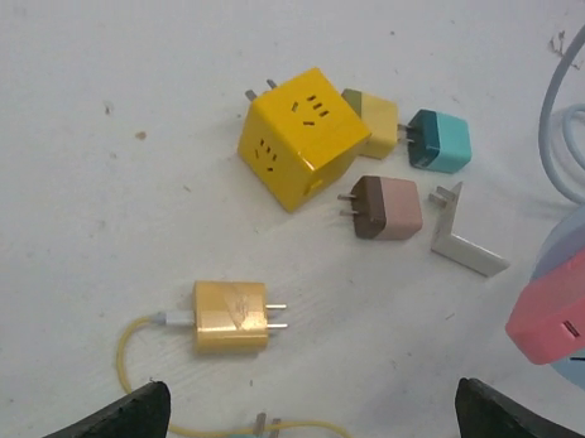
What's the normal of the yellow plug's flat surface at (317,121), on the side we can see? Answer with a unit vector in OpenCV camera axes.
[0.24, -0.42, -0.88]

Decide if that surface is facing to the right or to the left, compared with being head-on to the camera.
To the right.

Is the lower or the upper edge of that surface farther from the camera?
The upper edge.

